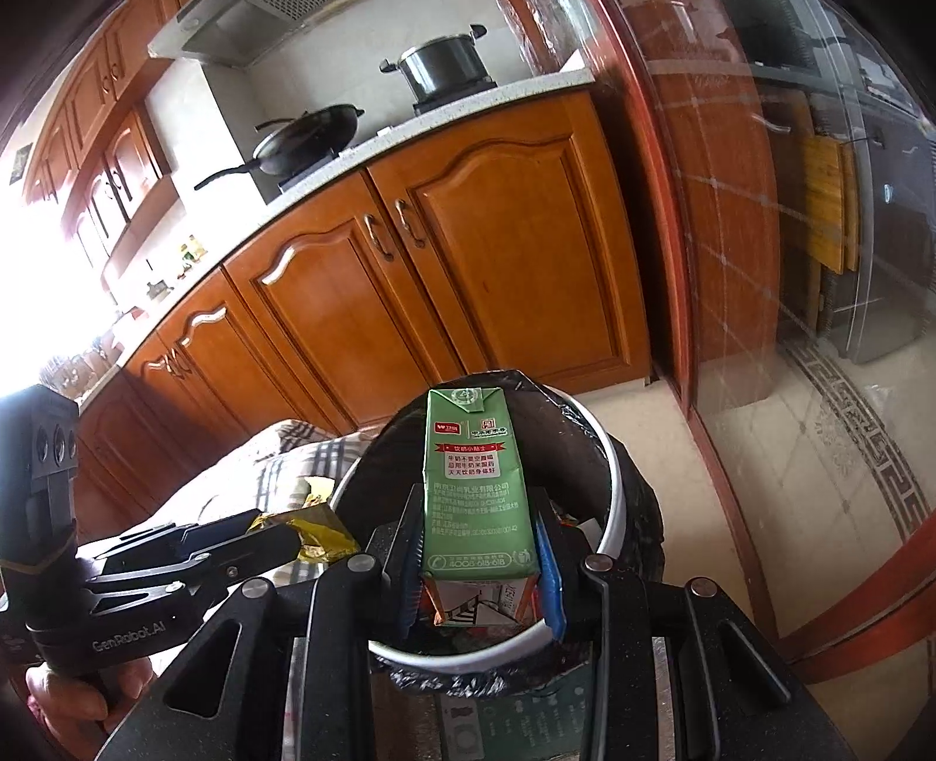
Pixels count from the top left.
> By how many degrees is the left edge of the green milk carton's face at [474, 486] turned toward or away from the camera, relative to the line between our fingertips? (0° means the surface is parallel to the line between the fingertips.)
1 degree away
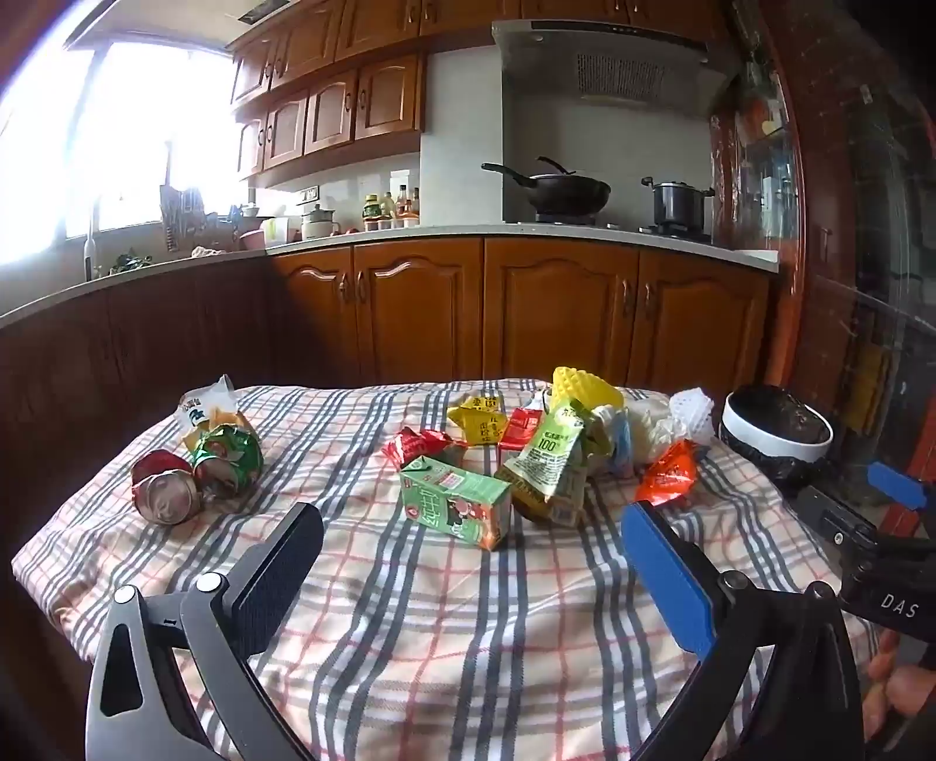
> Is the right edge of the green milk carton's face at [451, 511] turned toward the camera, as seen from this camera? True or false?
true
